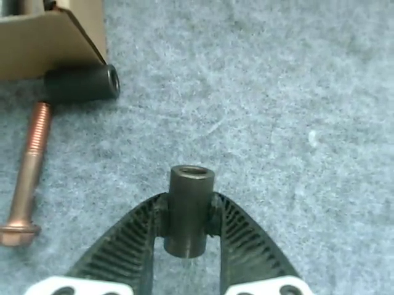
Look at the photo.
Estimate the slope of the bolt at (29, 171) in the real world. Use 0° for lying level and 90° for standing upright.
6°
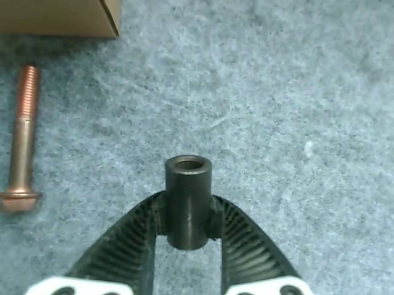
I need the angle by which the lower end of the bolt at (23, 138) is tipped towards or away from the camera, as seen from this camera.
towards by 8°
